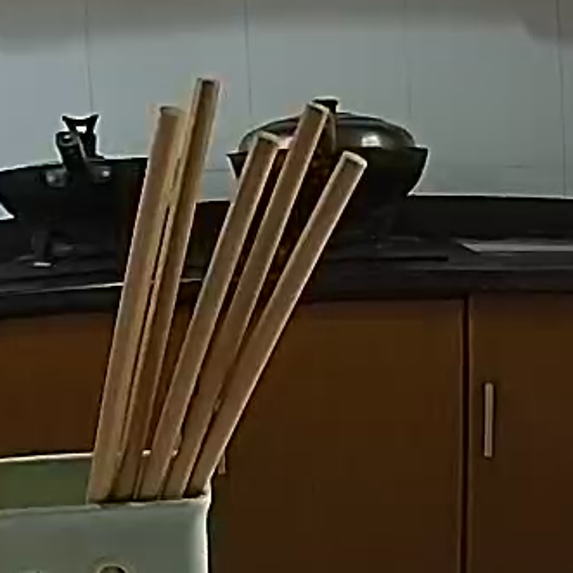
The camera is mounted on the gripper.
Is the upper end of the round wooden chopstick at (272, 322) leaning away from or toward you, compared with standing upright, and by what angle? Toward by 18 degrees.
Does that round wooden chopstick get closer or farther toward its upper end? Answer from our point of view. Closer.
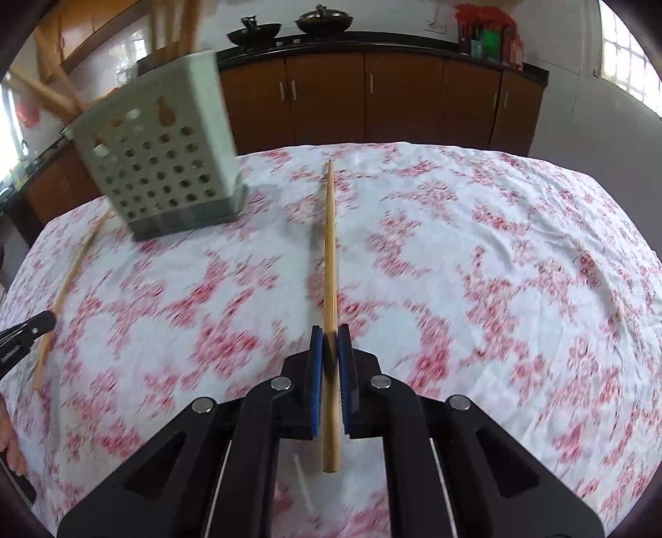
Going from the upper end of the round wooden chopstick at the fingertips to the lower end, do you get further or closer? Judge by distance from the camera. Closer.
